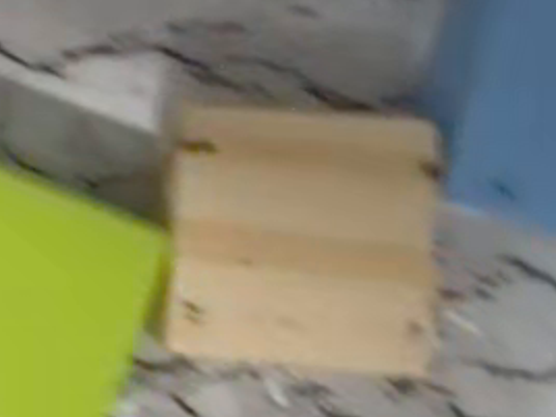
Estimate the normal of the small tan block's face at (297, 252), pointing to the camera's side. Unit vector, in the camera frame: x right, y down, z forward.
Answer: (0.28, 0.11, -0.95)
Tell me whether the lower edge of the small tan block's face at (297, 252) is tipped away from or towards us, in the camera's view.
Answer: away
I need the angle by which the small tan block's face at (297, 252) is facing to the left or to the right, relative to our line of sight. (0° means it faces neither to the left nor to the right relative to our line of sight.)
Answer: 17 deg right
